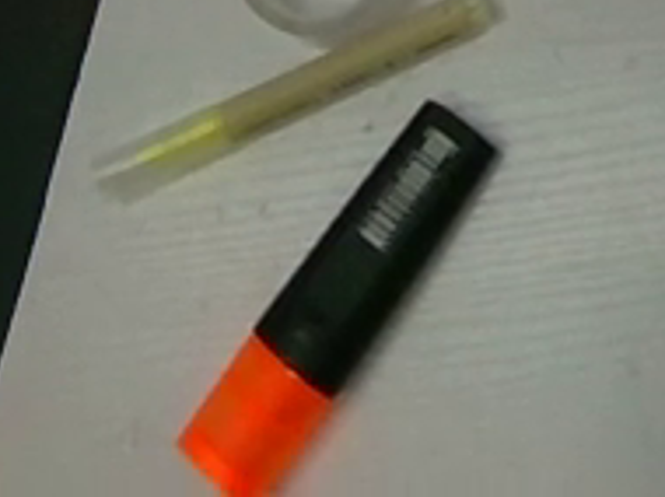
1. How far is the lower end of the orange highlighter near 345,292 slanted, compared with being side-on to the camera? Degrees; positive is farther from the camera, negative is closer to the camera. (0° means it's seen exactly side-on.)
7
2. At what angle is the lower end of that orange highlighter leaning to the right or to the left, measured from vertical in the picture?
to the left by 34°
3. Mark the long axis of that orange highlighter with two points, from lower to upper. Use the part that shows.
214,484 and 463,120
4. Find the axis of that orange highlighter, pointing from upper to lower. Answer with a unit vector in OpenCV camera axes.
x=-0.59, y=0.80, z=0.11
